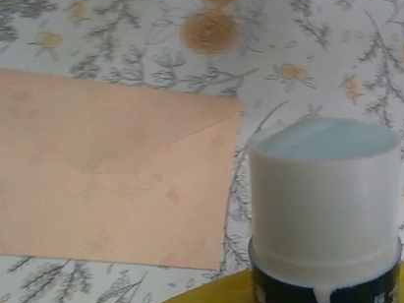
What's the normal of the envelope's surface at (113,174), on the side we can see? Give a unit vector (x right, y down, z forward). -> (-0.09, -0.34, -0.93)
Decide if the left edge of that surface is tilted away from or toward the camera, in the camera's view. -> away
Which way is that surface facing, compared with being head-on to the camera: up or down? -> up
